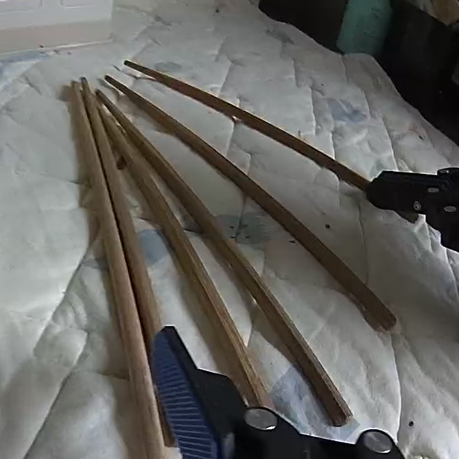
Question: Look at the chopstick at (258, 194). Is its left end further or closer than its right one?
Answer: Further

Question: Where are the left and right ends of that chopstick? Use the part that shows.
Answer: (106, 77) and (393, 327)

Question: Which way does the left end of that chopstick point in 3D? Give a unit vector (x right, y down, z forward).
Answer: [-0.69, -0.64, 0.35]

